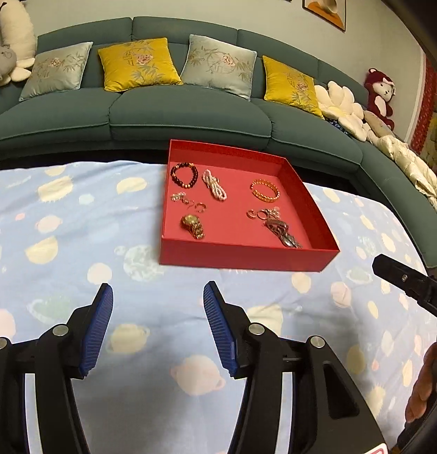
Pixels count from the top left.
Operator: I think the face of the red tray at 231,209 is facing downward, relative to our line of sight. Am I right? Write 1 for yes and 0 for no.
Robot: 0
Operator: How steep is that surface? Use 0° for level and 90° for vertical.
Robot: 0 degrees
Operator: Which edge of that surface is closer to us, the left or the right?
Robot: left
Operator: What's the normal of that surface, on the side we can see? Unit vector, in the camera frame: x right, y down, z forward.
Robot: [0.24, -0.67, -0.70]
